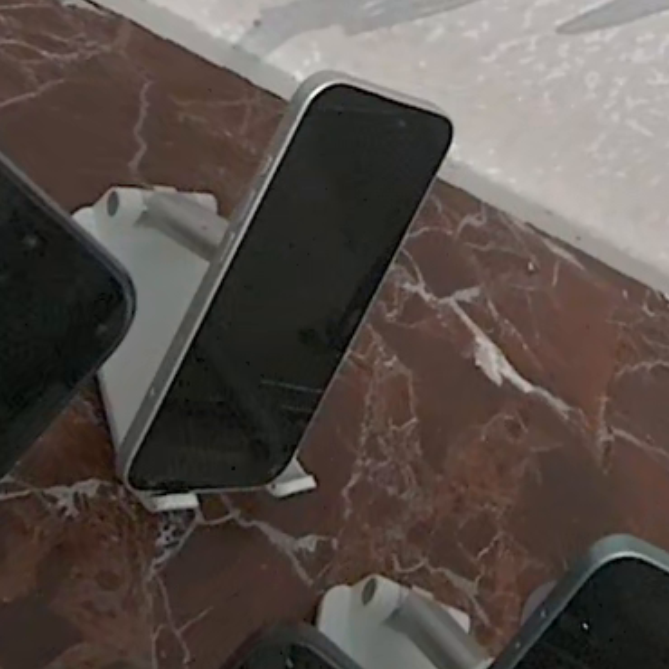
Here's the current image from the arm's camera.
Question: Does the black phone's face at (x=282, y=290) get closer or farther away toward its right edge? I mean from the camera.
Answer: farther away

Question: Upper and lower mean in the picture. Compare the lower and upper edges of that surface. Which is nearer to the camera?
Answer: the upper edge

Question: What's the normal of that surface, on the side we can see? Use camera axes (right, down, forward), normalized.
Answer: x=0.54, y=0.56, z=-0.63

